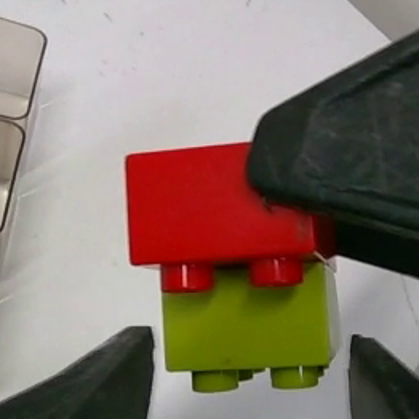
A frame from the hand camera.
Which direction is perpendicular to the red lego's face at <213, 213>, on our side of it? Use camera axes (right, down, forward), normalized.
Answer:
x=-0.28, y=-0.06, z=-0.96
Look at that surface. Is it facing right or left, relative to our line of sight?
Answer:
left
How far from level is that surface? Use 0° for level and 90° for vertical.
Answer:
48°
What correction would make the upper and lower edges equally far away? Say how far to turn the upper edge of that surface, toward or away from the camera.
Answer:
turn it 3° toward the camera
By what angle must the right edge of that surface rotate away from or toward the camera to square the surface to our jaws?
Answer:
turn it 10° away from the camera
